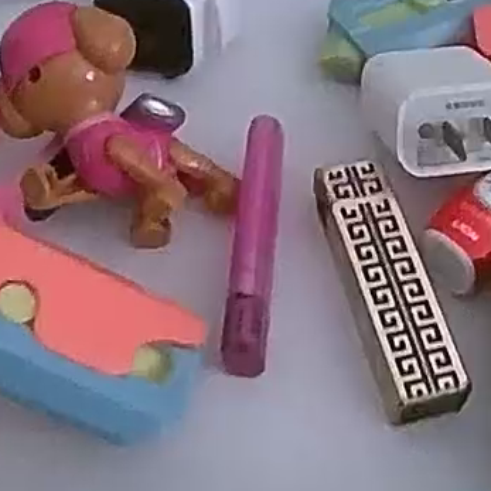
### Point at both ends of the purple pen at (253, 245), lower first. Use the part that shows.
(240, 377) and (266, 115)

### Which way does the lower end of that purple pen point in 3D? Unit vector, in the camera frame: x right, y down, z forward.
(-0.09, 0.81, -0.58)

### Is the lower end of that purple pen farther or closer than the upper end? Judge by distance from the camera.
Closer

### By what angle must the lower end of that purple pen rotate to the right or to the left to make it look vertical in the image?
Turn it 6 degrees right

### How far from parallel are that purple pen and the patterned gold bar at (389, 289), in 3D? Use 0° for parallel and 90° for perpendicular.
19 degrees

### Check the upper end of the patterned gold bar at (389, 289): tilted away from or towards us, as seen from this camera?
Away

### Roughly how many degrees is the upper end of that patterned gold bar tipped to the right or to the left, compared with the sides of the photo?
21 degrees left

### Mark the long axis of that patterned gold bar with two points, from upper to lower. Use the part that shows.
(339, 159) and (439, 419)

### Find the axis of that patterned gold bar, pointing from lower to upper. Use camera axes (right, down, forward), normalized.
(-0.24, -0.80, 0.55)

